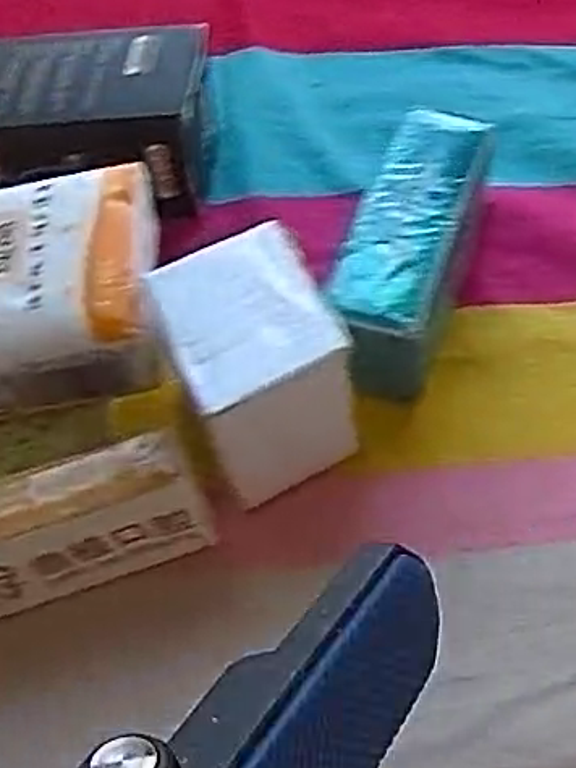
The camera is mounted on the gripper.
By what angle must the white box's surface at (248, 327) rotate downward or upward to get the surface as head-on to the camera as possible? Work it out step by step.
Normal (right, down, forward): (-0.13, -0.52, -0.84)
Result: turn it downward by 35°
